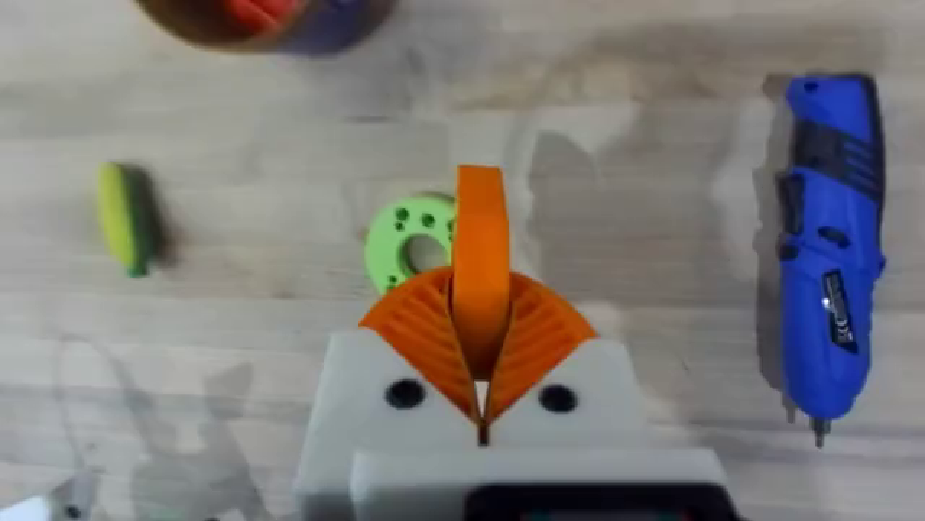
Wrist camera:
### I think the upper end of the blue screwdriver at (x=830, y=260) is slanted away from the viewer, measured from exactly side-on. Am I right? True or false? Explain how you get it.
Ends: upper (x=841, y=72); lower (x=818, y=446)
Axis, lower to upper (right, down, forward): x=-0.05, y=-0.98, z=-0.17
Result: False

